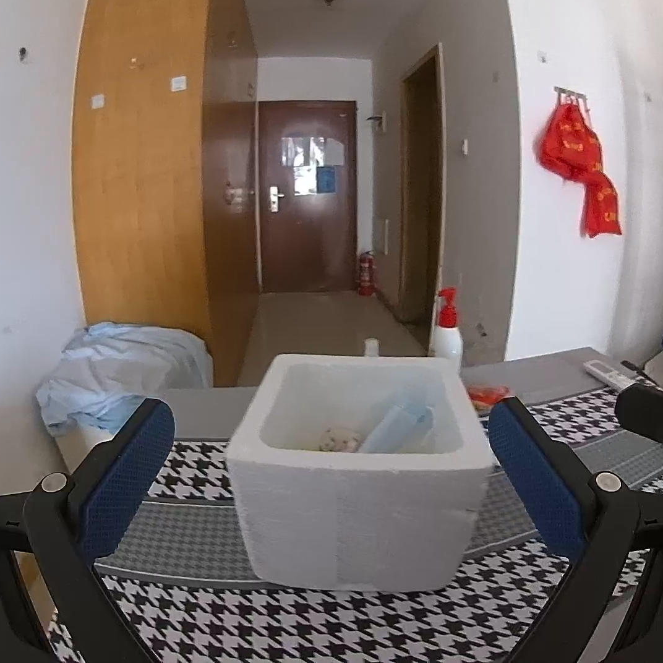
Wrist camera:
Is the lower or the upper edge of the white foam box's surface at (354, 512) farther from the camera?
Lower
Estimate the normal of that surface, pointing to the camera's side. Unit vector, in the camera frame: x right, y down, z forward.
[-0.08, 0.35, -0.93]
